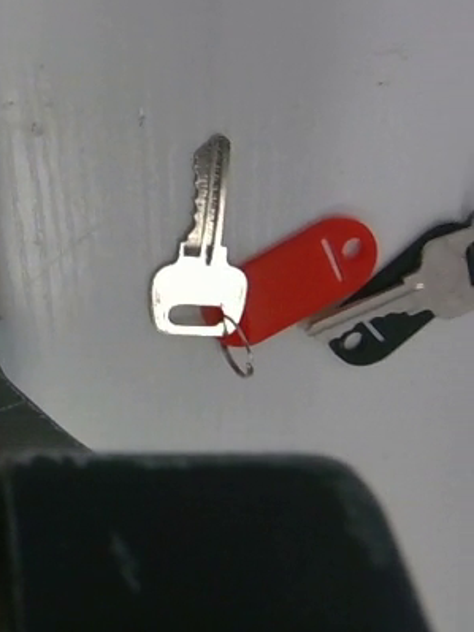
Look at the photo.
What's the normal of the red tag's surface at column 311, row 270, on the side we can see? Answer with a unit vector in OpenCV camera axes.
(0.41, 0.26, -0.87)
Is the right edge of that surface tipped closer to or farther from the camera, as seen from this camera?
Farther
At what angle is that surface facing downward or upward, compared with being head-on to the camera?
13° down
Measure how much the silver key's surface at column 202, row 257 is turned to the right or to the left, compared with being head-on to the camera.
17° right
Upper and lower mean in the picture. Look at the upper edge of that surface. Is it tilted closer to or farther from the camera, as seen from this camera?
Closer
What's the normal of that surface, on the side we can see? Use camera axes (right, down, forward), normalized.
(0.32, 0.31, -0.90)
